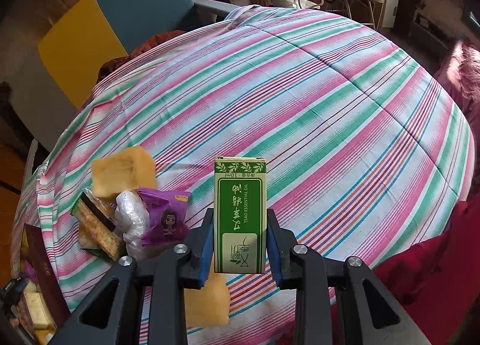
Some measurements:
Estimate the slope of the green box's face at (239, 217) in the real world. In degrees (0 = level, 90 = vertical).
15 deg

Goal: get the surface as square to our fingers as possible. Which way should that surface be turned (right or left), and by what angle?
Turn it 1 deg right

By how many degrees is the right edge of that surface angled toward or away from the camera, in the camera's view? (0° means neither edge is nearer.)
0 deg

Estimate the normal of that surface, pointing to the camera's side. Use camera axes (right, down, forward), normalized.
(0.00, -0.21, -0.98)

